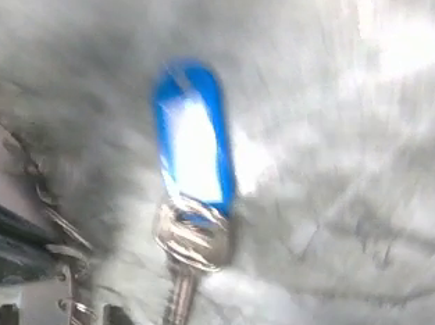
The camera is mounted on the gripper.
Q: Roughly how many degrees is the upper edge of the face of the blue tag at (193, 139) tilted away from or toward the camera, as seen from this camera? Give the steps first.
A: Normal (right, down, forward): x=-0.45, y=0.15, z=-0.88
Result: 7 degrees toward the camera
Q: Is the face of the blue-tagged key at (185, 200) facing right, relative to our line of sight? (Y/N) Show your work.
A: Normal (right, down, forward): x=-0.46, y=0.20, z=-0.86
Result: N
